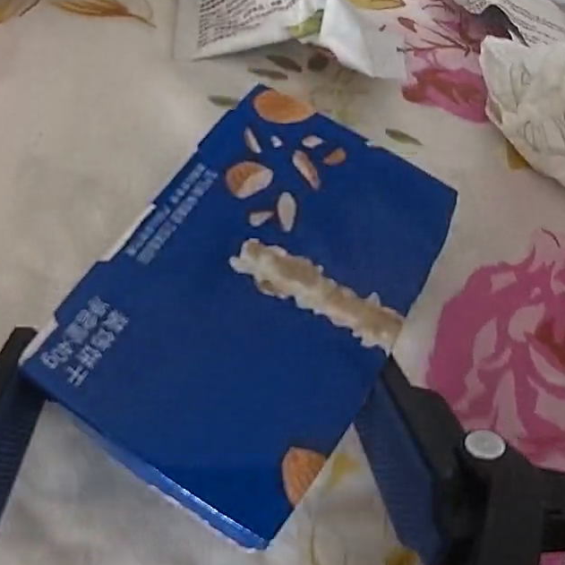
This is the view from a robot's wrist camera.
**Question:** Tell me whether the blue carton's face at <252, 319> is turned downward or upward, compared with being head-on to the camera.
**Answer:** Up

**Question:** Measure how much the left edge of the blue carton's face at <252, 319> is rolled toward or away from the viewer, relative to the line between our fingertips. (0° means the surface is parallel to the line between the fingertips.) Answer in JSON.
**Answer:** {"direction": "toward", "degrees": 2}

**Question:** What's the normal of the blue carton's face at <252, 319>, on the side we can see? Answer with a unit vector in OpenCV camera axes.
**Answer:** (0.20, -0.42, -0.89)

